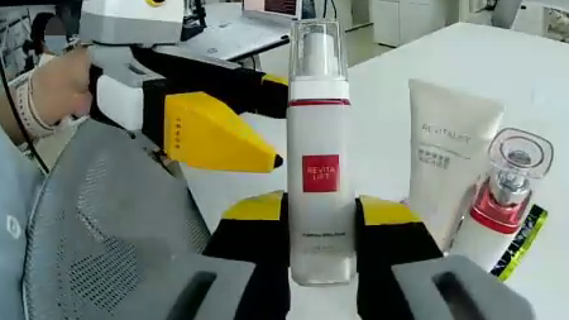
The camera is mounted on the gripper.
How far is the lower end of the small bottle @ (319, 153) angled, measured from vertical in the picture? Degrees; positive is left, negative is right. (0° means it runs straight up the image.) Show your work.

Ends: lower (323, 285); upper (316, 20)
Result: -2

